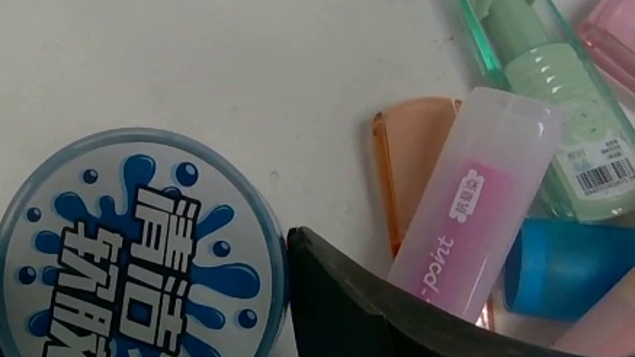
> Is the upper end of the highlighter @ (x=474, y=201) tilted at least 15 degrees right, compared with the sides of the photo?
yep
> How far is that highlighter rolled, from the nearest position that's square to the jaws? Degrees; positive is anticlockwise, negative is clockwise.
-28
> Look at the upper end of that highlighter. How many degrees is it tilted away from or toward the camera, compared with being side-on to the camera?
0 degrees
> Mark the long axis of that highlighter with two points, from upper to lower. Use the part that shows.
(x=521, y=95) and (x=429, y=303)
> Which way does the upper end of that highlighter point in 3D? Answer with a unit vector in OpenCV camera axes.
(0.37, -0.93, -0.05)
